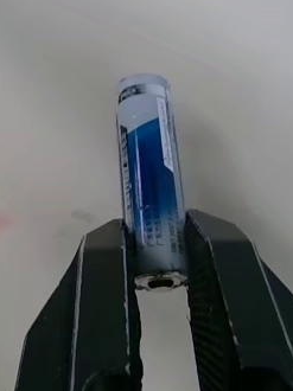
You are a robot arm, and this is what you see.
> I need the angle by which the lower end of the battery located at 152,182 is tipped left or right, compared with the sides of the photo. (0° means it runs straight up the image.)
right by 8°
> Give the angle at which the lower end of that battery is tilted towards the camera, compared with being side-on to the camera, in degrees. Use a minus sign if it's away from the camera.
37
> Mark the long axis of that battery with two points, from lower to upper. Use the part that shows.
166,288 and 137,74
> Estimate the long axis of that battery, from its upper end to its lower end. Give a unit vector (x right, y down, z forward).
(0.10, 0.83, -0.55)
